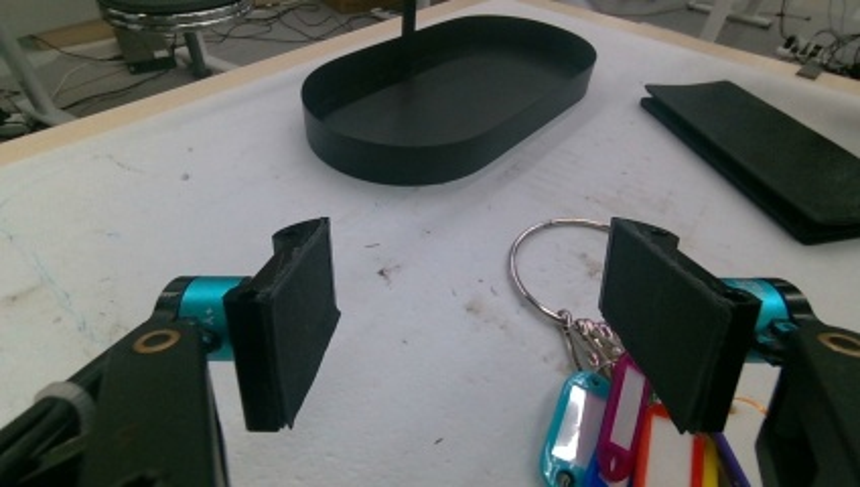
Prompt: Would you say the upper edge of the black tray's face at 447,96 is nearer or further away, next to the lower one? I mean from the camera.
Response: Further away

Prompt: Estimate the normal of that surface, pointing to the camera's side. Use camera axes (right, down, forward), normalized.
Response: [0.06, -0.72, -0.70]

